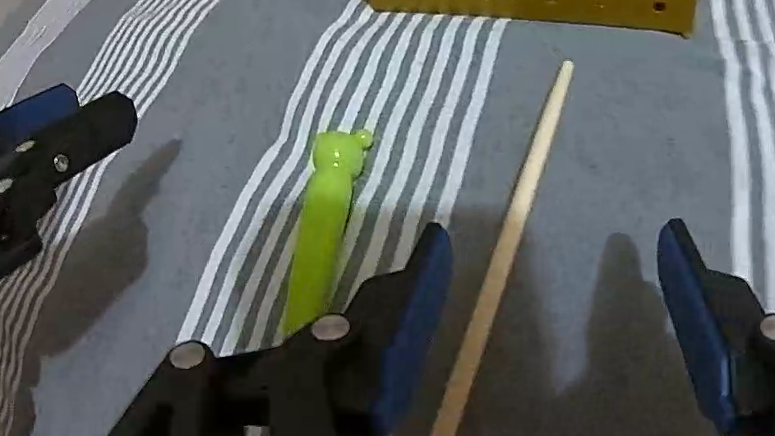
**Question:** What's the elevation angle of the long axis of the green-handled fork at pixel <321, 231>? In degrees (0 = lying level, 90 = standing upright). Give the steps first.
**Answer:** Ends: lower <300, 340>; upper <348, 122>
Axis, upper to lower (right, down, forward): x=-0.17, y=0.90, z=-0.40
Up: x=-0.30, y=-0.46, z=-0.83
Result: 2°

